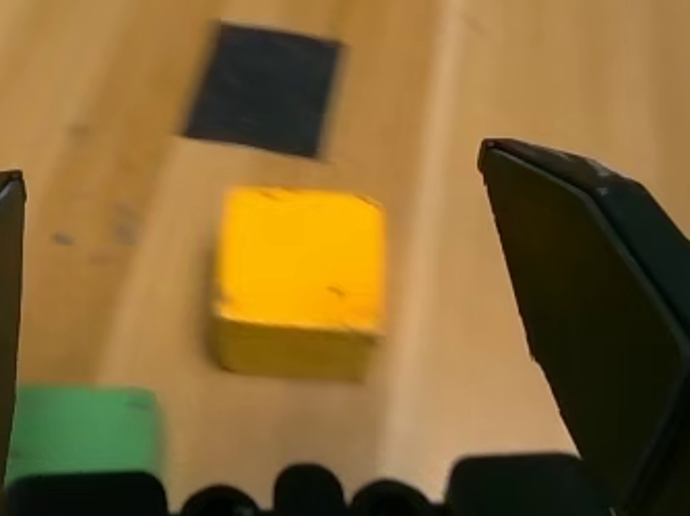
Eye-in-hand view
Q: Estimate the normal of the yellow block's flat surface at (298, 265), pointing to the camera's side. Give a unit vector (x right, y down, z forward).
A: x=0.10, y=-0.46, z=-0.88
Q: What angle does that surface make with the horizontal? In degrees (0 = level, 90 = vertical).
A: 1 degree.
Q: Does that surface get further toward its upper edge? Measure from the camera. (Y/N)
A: Y
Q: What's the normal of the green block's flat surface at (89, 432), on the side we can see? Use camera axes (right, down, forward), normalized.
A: x=0.04, y=-0.46, z=-0.89
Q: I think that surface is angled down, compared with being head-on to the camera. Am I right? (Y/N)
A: N
